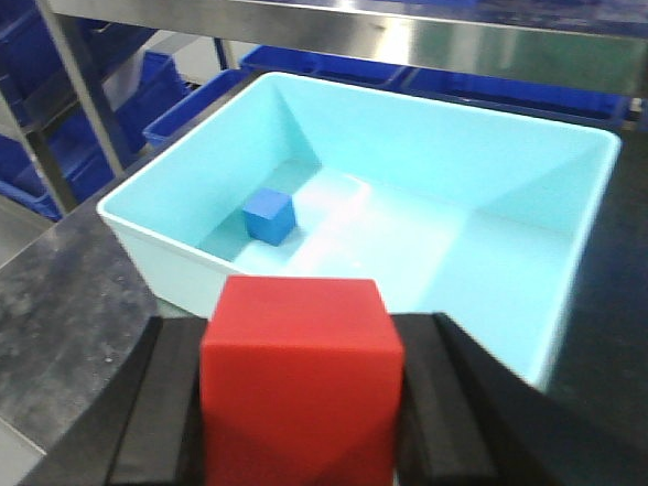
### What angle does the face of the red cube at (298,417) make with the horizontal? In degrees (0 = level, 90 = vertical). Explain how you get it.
Normal (right, down, forward): x=0.08, y=0.37, z=-0.92
Up: x=-0.09, y=-0.69, z=-0.72
Result: 67°

